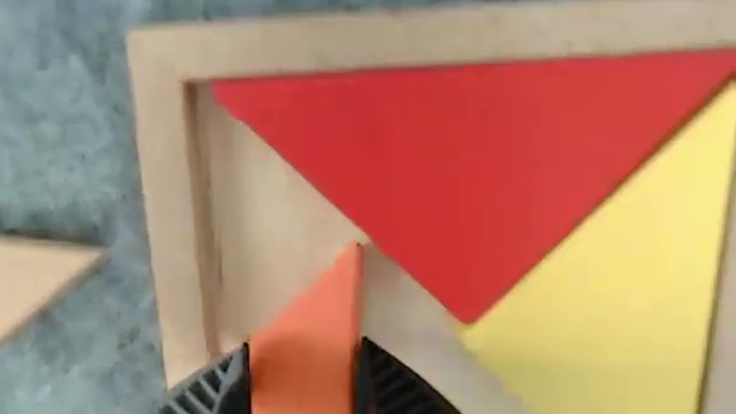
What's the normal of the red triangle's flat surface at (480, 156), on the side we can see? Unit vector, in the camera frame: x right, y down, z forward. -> (0.04, 0.09, -1.00)
